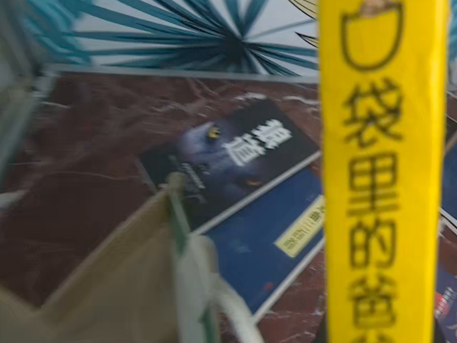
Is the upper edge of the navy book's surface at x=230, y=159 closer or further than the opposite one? Further
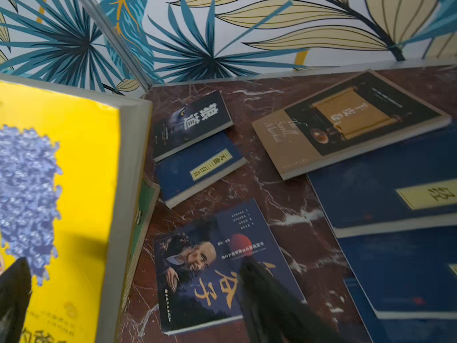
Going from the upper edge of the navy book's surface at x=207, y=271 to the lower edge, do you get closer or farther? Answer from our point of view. Closer
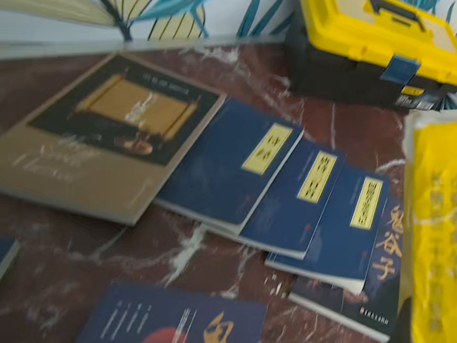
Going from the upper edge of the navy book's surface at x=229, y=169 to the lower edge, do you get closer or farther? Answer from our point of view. Closer
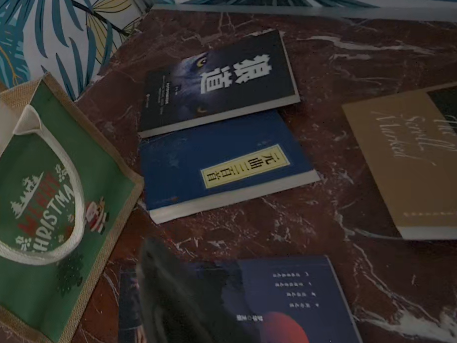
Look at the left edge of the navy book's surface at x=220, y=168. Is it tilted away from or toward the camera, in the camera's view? Away
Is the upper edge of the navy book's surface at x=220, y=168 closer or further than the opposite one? Further
